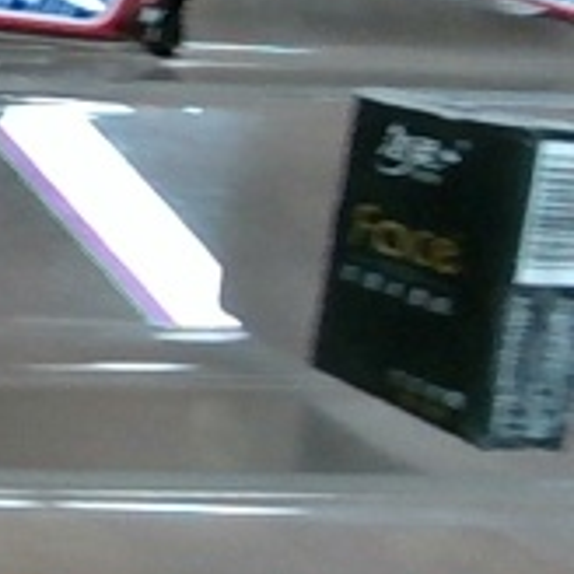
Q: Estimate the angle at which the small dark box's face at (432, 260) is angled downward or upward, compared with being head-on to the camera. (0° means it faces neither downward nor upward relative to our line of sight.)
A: upward by 1 degree
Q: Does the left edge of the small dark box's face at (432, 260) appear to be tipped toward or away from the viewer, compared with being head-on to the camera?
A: away from the viewer
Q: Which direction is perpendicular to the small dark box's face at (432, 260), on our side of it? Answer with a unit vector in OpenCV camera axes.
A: [-0.77, 0.00, -0.64]
